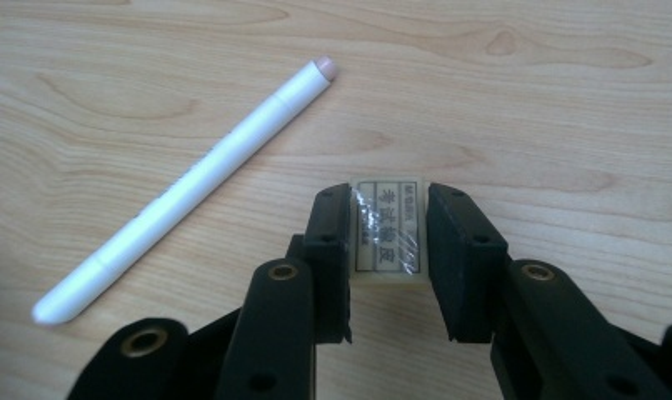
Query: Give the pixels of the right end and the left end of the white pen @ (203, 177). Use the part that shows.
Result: (333, 63) and (39, 322)
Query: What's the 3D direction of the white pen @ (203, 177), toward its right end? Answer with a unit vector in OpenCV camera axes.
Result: (0.70, -0.69, 0.16)
